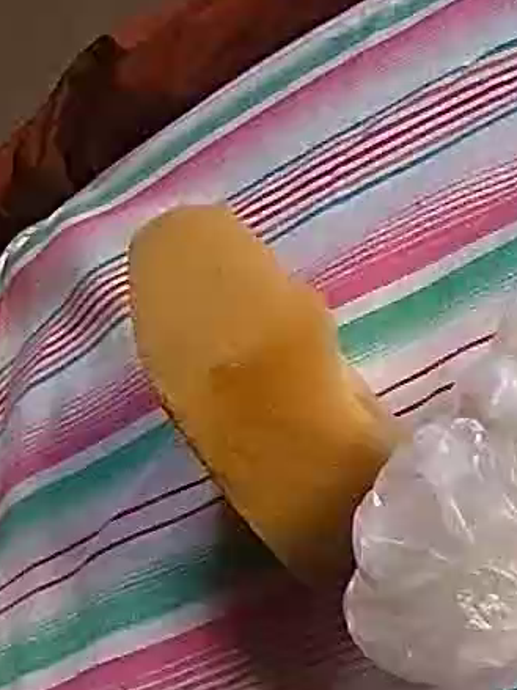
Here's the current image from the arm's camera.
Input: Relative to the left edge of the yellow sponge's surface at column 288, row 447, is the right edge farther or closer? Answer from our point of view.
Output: Farther.
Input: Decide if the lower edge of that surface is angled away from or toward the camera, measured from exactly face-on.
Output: Away.
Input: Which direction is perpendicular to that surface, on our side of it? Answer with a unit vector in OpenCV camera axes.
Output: x=0.24, y=0.53, z=-0.81
